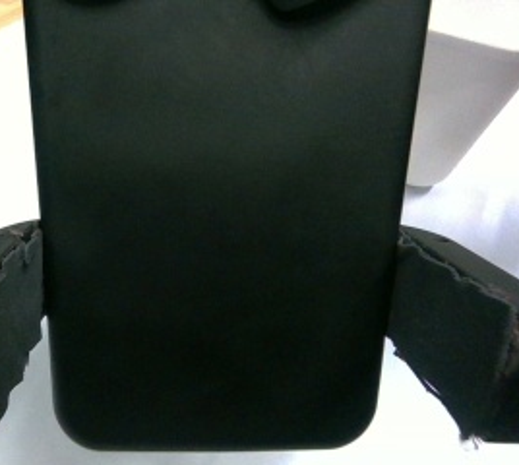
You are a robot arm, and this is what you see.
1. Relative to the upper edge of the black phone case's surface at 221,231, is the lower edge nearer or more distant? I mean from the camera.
more distant
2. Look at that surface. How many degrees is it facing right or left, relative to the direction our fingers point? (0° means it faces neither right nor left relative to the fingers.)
left by 2°
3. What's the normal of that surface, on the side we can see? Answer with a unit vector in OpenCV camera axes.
x=0.17, y=0.20, z=-0.96
